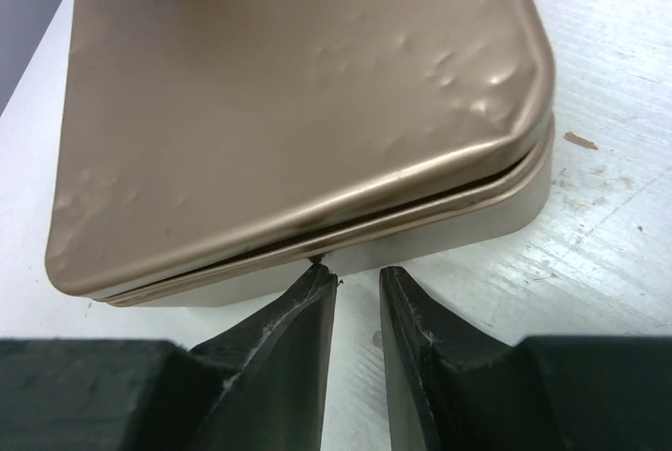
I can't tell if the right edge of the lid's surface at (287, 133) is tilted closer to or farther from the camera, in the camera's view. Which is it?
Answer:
Closer
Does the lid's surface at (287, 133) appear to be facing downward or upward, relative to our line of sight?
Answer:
Up
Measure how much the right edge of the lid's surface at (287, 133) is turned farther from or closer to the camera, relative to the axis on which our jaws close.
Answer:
24° closer
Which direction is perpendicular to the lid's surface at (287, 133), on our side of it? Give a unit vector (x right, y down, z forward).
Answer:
[-0.46, -0.23, -0.86]
